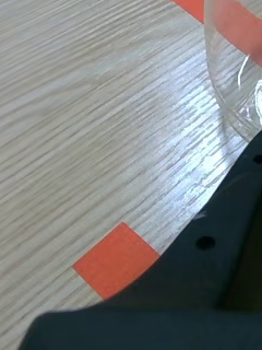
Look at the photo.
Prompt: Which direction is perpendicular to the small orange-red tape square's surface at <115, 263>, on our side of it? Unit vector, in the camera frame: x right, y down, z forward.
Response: x=-0.27, y=-0.46, z=-0.84

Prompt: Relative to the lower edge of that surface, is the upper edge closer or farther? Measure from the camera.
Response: Farther

